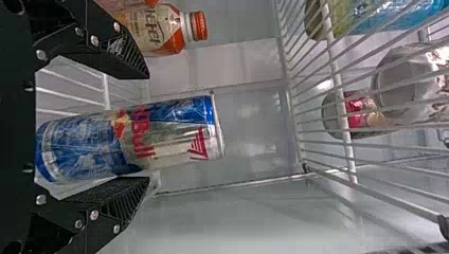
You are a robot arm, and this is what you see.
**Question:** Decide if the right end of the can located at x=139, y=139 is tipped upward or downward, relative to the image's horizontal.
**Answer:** Up.

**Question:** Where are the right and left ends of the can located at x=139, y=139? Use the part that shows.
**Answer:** x=220, y=123 and x=35, y=161

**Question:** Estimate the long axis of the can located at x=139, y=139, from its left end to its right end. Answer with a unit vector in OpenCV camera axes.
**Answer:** (0.98, -0.20, 0.00)

